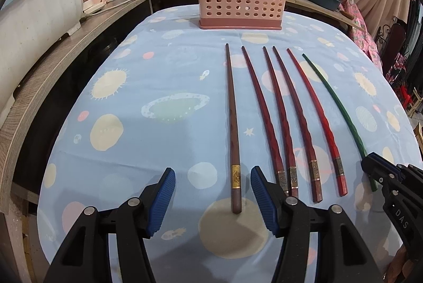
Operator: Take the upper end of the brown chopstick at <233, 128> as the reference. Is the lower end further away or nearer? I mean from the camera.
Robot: Nearer
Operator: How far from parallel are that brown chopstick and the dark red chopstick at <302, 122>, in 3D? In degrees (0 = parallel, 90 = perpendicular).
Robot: 1°
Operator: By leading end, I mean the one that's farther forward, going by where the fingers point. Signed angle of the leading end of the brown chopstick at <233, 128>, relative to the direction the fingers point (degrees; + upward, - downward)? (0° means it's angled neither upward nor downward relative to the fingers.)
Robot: 41
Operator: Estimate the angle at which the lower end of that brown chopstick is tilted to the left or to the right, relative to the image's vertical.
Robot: To the right by 3°
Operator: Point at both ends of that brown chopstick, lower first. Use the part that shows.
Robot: <236, 214> and <226, 43>
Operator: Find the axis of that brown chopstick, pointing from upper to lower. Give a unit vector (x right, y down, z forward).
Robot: [-0.03, 0.88, -0.47]
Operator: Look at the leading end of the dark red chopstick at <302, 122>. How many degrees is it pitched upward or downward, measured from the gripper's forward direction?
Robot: Upward by 42°
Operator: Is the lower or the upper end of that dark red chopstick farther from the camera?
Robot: The upper end
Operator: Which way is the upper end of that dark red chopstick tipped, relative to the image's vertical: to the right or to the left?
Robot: To the left
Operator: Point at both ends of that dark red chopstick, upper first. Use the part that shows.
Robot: <273, 46> and <318, 202>
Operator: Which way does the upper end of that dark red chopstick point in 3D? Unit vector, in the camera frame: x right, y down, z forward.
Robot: [0.05, -0.88, 0.47]
